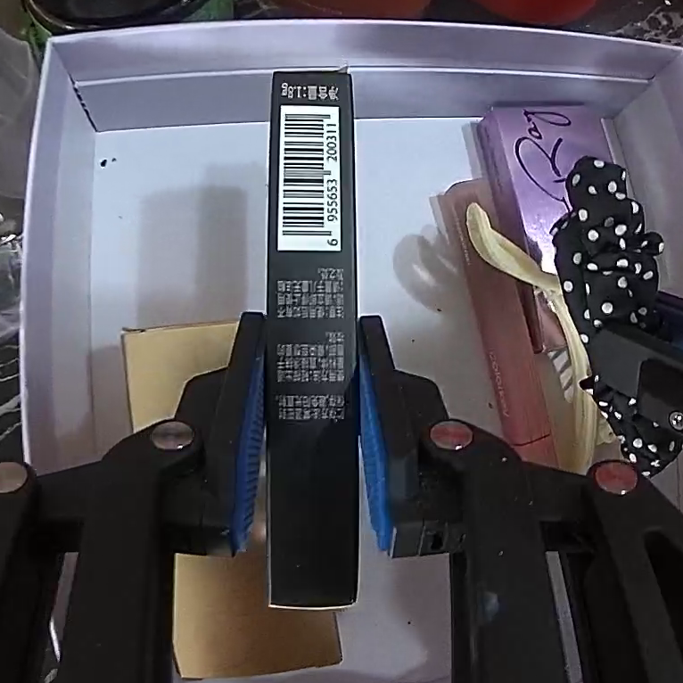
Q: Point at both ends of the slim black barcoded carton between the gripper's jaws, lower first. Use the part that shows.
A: 304,608 and 316,71
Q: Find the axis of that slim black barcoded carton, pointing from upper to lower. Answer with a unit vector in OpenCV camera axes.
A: (-0.02, 1.00, 0.03)
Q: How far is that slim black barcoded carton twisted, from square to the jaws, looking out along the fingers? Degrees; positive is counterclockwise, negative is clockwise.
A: -1
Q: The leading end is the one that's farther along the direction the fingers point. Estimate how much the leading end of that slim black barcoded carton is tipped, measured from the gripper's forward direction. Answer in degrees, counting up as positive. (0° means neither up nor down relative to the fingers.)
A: 61
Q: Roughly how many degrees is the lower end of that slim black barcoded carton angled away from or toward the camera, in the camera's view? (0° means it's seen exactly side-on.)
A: 3° away from the camera.
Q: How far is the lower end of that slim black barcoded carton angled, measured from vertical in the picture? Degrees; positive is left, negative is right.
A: 1
